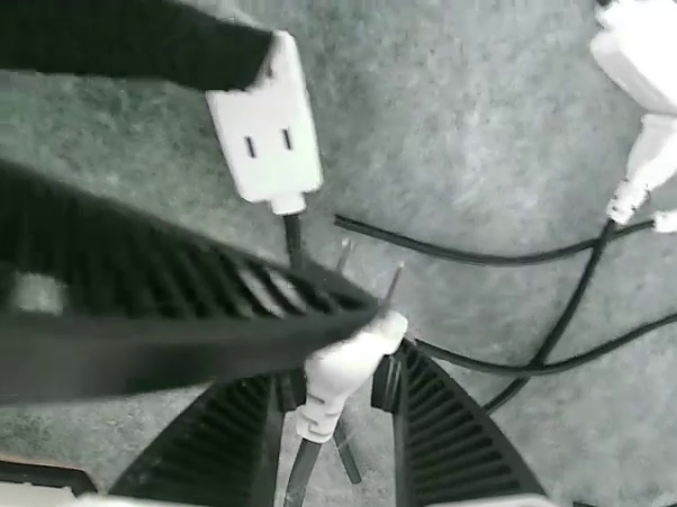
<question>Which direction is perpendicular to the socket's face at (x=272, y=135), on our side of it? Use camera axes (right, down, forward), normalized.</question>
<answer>x=0.12, y=0.36, z=-0.92</answer>
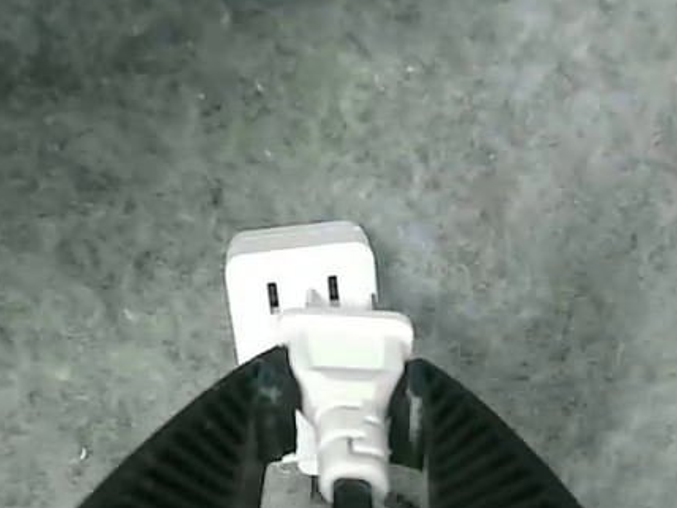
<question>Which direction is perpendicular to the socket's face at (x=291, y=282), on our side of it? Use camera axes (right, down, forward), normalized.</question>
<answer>x=0.00, y=0.23, z=-0.97</answer>
